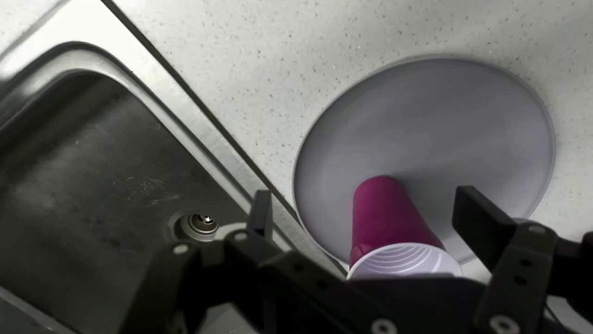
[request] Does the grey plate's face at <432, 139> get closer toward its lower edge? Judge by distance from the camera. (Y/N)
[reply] N
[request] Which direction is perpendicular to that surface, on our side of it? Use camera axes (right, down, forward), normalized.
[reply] (-0.02, 0.51, -0.86)
